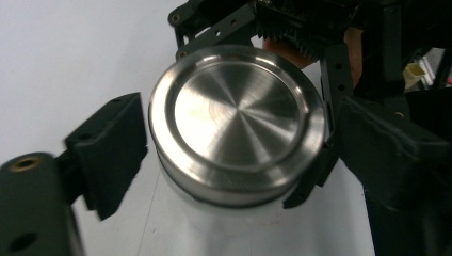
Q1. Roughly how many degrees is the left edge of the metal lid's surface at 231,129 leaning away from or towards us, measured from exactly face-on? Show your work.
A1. Normal (right, down, forward): x=0.07, y=-0.44, z=-0.90
Result: 6 degrees towards

